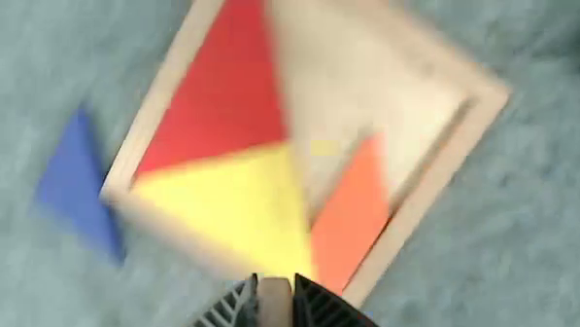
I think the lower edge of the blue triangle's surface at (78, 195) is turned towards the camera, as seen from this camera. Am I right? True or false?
false

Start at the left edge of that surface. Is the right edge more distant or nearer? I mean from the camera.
nearer

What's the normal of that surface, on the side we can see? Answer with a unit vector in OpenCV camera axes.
(-0.17, 0.15, -0.97)

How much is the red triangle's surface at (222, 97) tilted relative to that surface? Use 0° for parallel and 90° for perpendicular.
7°

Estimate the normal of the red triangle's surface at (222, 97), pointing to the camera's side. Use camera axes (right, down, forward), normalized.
(-0.04, 0.15, -0.99)

